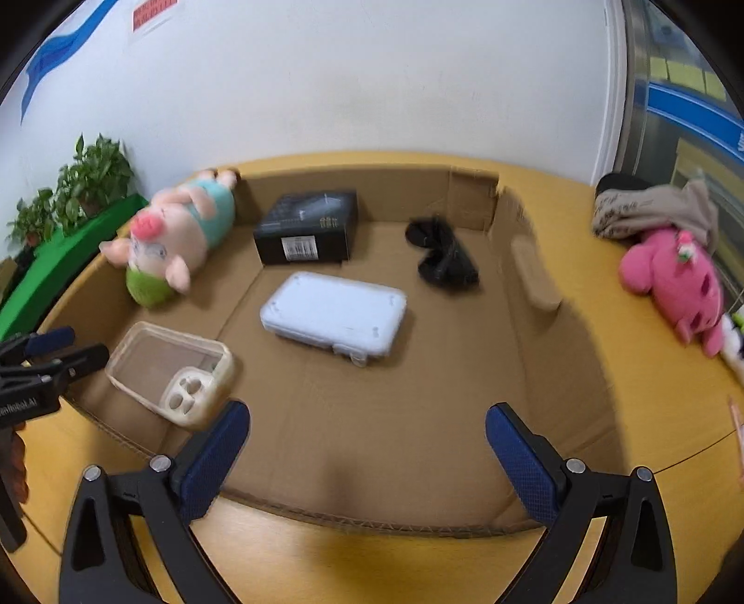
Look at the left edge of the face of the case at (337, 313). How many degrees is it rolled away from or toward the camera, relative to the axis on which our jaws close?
Away from the camera by 3°
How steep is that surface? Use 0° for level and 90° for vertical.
1°
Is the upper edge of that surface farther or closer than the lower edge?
Farther
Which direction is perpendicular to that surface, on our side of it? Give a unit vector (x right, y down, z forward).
(-0.05, -0.72, -0.69)
